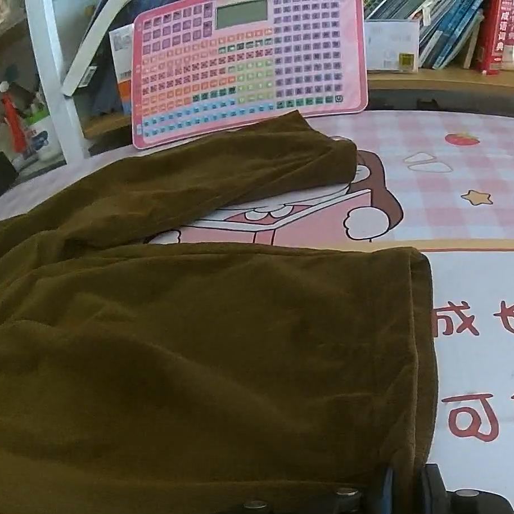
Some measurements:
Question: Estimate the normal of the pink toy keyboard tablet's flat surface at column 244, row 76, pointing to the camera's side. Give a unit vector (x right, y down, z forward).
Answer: x=-0.17, y=0.17, z=-0.97

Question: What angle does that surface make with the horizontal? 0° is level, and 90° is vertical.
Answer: 63 deg

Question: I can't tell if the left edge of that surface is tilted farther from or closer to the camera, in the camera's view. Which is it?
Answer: Farther from the camera

